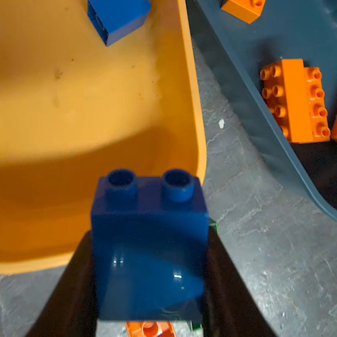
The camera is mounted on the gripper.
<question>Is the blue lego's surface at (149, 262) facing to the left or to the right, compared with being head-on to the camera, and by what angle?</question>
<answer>0 degrees</answer>
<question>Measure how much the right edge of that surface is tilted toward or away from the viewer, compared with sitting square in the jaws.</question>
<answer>1 degree toward the viewer</answer>
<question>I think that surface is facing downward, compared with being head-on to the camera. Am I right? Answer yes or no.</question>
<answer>yes</answer>
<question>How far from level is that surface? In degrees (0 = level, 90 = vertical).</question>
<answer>22 degrees</answer>
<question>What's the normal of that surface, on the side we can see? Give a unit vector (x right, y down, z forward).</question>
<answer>(0.06, 0.44, -0.90)</answer>
